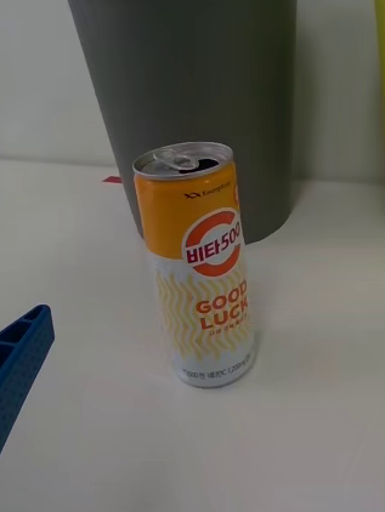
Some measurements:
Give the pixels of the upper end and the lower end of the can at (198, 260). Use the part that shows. (182, 143) and (215, 386)
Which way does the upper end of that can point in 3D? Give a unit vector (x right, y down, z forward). (-0.13, -0.86, -0.50)
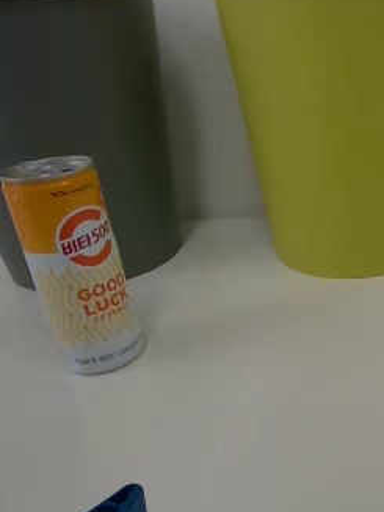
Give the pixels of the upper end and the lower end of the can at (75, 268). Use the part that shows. (43, 158) and (105, 371)
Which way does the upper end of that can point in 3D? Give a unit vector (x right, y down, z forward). (-0.16, -0.92, -0.37)
